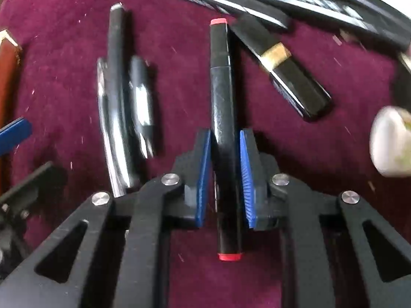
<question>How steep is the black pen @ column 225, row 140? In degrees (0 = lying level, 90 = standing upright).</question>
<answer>2 degrees</answer>
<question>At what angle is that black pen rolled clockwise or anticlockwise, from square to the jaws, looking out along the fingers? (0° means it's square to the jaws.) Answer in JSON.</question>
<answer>{"direction": "anticlockwise", "degrees": 4}</answer>
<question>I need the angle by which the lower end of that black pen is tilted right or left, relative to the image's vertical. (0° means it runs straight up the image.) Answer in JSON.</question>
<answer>{"direction": "right", "degrees": 4}</answer>
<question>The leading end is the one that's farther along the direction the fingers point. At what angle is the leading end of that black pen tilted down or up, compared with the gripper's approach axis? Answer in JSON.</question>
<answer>{"direction": "up", "degrees": 55}</answer>
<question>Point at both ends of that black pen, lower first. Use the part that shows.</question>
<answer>column 232, row 260 and column 217, row 18</answer>
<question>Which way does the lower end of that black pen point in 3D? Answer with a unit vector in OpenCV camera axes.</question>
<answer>(0.05, 1.00, -0.03)</answer>
